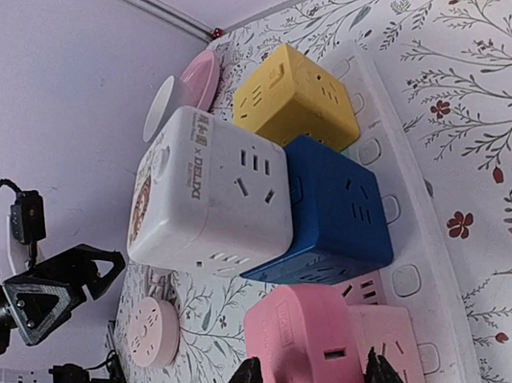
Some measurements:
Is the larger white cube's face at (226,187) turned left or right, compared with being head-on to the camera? right
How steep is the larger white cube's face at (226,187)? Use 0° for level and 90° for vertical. 88 degrees
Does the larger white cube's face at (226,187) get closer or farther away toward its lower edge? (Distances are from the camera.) closer
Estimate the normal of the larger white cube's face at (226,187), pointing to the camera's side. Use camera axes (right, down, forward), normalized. x=0.58, y=-0.41, z=-0.70
